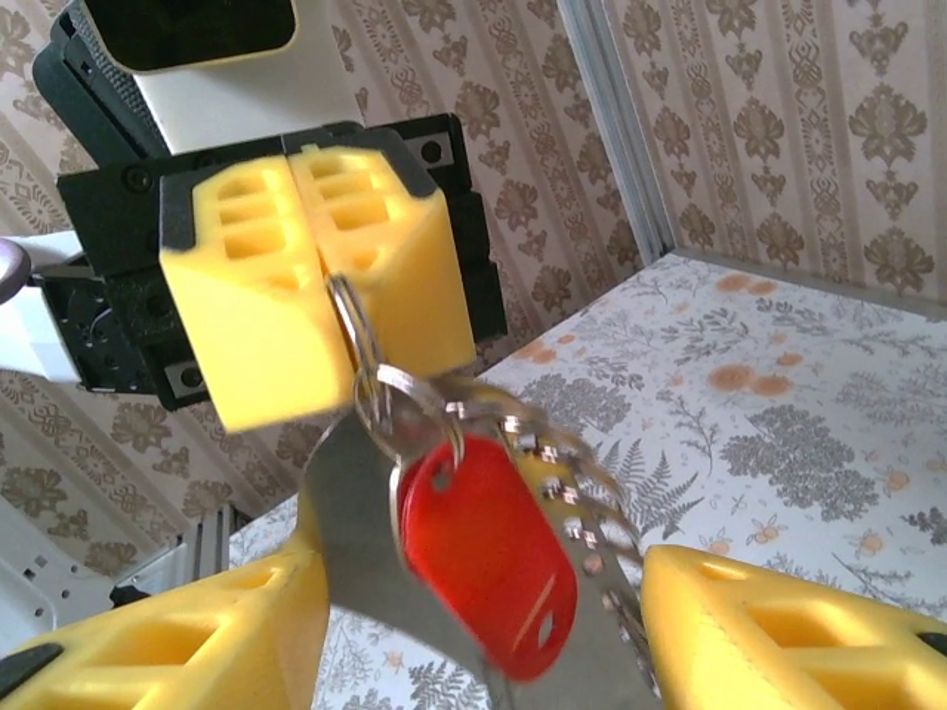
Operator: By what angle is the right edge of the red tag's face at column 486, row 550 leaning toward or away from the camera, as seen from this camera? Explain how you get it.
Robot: Normal (right, down, forward): [0.43, 0.00, -0.90]
Result: Away from the camera by 28 degrees
